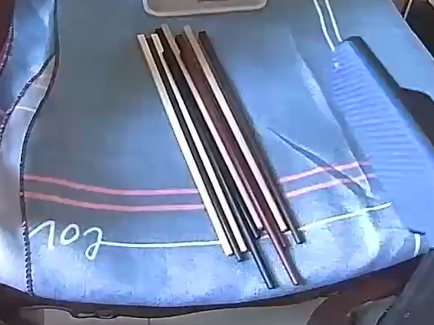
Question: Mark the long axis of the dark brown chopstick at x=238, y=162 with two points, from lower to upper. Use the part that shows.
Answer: x=299, y=284 and x=177, y=37

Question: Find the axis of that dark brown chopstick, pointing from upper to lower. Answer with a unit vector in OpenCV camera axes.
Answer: [0.35, 0.78, -0.52]

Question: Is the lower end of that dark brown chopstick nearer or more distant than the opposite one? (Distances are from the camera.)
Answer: nearer

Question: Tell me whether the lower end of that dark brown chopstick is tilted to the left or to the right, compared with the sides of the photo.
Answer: to the right

